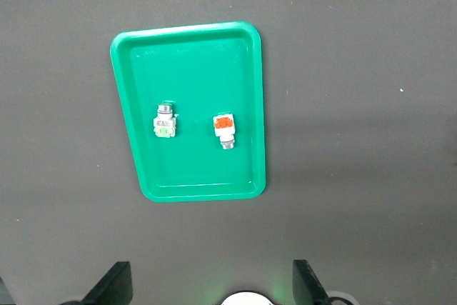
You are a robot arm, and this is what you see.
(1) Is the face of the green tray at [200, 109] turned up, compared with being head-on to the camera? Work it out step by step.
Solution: Normal (right, down, forward): x=-0.06, y=0.33, z=-0.94
Result: no
